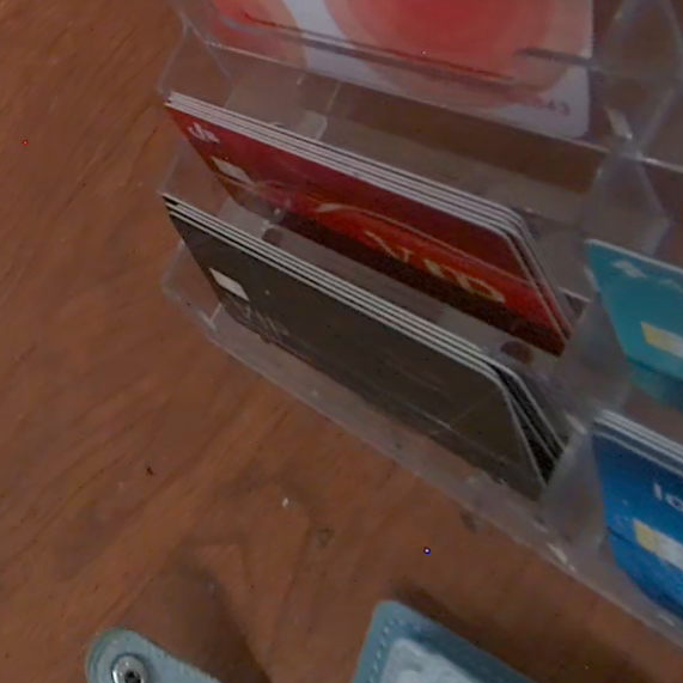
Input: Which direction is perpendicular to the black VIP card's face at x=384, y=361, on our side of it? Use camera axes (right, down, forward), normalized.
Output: x=-0.60, y=0.73, z=-0.33
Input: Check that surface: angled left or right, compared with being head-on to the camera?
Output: left
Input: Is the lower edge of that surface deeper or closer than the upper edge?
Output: deeper
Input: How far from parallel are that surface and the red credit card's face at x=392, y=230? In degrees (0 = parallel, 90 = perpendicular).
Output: 7°
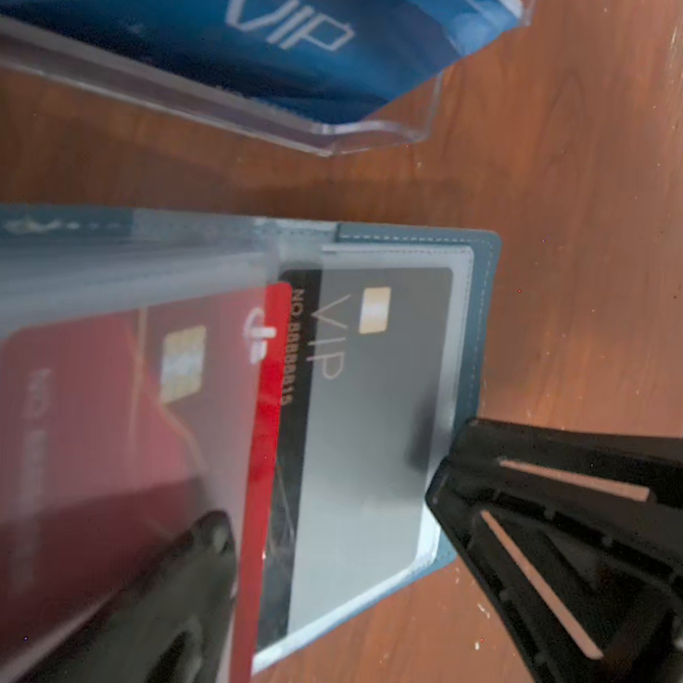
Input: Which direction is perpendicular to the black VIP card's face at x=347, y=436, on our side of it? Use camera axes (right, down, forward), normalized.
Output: x=0.60, y=0.25, z=-0.76
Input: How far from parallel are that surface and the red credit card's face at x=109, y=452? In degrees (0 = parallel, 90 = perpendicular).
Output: 12°
